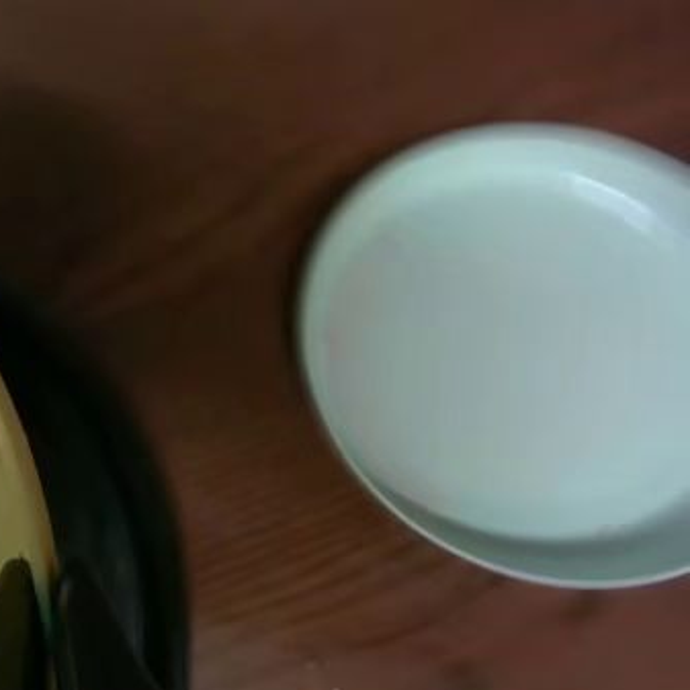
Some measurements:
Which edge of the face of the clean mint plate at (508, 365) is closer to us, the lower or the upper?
the lower edge
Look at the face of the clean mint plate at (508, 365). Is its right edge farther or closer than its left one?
farther
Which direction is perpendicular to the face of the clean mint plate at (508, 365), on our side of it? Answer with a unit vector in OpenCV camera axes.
x=0.32, y=-0.27, z=-0.91
